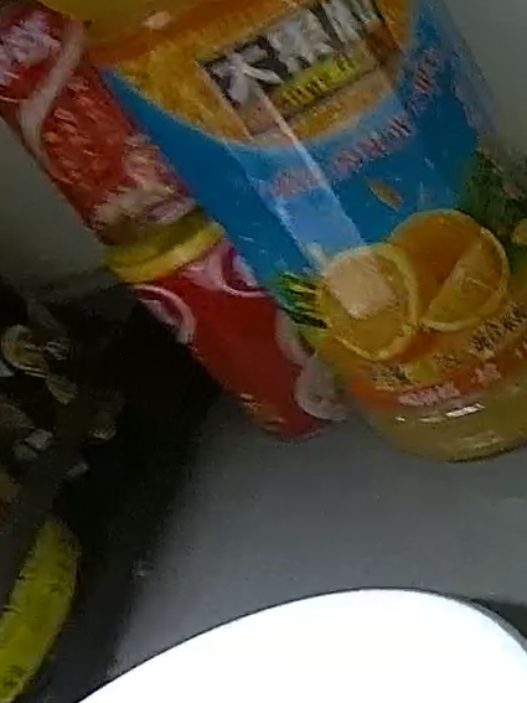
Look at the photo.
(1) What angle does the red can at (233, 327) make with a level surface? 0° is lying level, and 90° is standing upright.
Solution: 88 degrees
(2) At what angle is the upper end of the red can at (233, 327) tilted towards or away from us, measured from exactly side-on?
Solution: 29 degrees towards us
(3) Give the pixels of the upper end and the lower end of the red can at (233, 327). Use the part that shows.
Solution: (143, 223) and (325, 433)
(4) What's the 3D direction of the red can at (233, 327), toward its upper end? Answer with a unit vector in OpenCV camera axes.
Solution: (-0.56, -0.66, -0.50)
